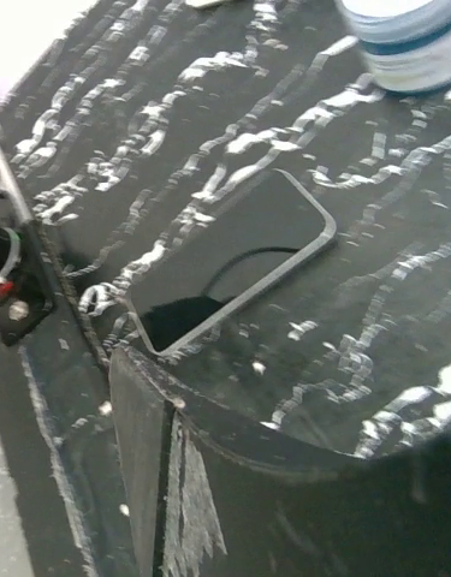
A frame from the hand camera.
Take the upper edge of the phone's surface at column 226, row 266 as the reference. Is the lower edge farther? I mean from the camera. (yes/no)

no

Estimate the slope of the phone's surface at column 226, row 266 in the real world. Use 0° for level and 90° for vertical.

3°

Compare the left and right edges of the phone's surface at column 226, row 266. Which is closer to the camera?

right

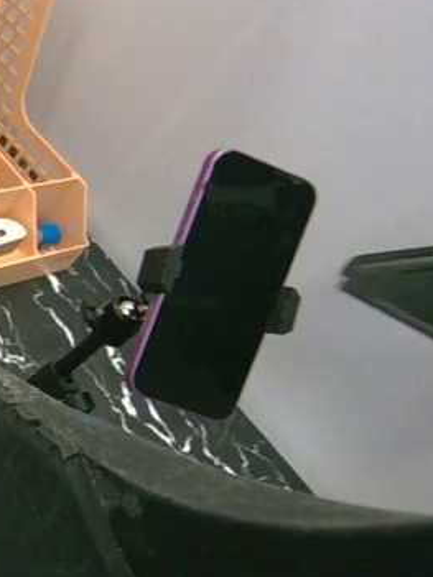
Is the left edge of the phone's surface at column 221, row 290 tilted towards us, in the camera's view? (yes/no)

yes

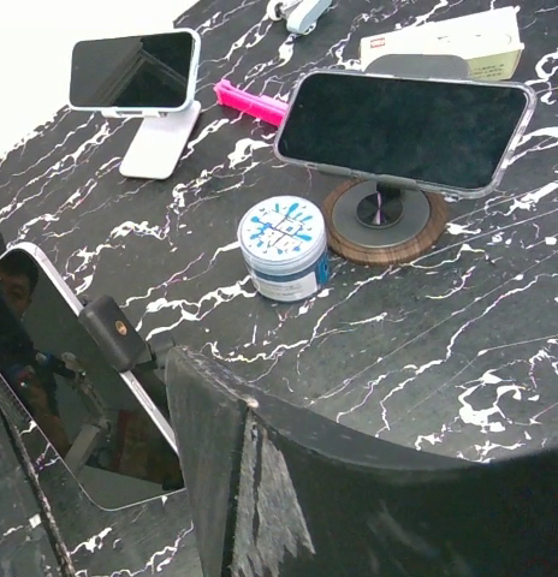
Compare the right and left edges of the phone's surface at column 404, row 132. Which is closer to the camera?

right

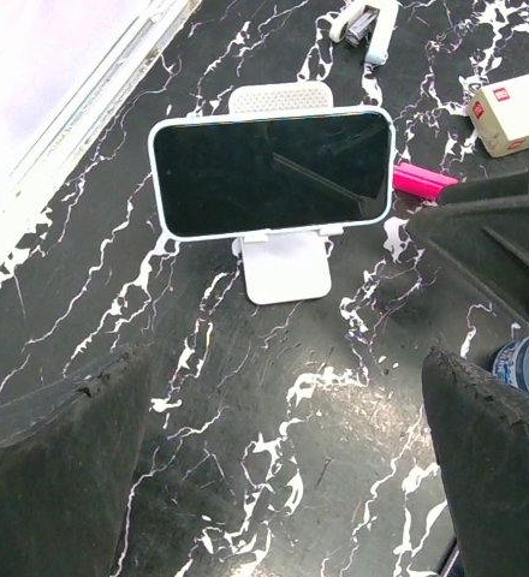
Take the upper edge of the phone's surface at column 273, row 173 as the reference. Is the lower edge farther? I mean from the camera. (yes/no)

yes

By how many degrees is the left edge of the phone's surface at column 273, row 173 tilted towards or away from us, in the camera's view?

6° towards

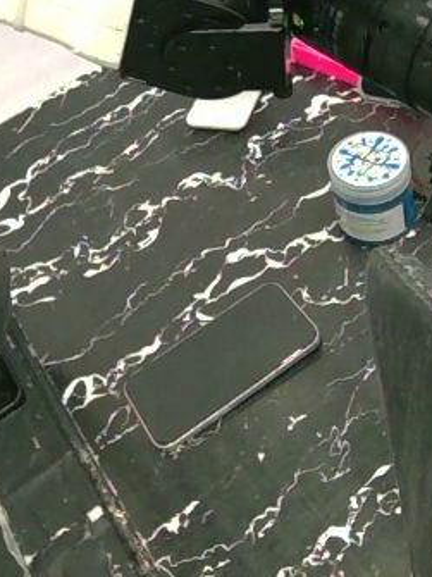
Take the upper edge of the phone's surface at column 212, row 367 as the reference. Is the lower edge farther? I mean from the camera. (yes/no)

no

